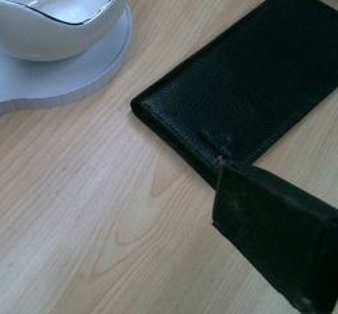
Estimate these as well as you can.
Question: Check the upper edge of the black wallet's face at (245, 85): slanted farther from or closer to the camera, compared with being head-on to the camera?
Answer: farther from the camera

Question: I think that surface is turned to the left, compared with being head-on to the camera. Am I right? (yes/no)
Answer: no

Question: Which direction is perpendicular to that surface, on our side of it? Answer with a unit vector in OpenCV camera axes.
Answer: x=0.27, y=-0.37, z=-0.89

